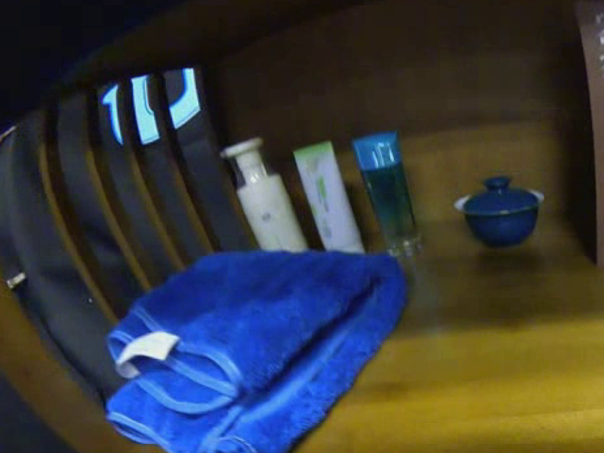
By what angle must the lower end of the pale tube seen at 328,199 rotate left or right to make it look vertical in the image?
Turn it left by 19°.
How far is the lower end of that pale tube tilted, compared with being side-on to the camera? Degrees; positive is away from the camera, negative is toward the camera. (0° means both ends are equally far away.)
6
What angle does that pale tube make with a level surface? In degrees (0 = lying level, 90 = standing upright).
80°.
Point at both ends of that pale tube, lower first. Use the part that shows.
349,256 and 310,144
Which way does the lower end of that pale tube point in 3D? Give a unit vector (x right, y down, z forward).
[0.36, 0.92, 0.15]
